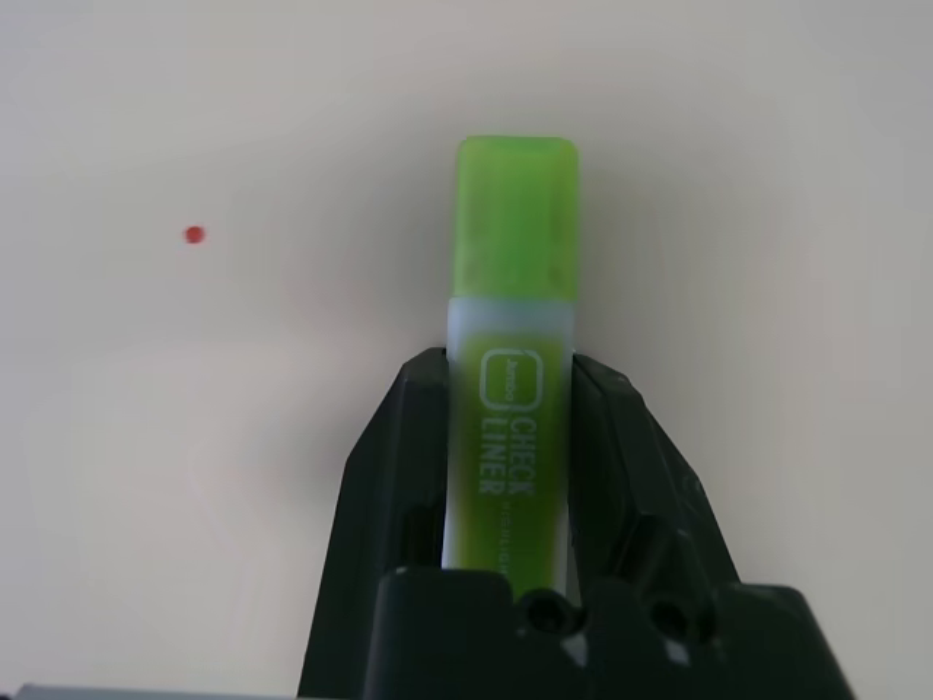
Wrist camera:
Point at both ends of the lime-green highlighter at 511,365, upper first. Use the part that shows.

518,137 and 504,596

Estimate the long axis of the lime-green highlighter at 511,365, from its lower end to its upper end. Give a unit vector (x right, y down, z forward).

[0.03, -1.00, 0.04]

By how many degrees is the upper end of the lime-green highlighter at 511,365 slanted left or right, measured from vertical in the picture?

right by 2 deg

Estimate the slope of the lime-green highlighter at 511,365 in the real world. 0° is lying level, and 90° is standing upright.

2 deg

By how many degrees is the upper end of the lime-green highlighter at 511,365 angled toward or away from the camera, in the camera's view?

away from the camera by 1 deg

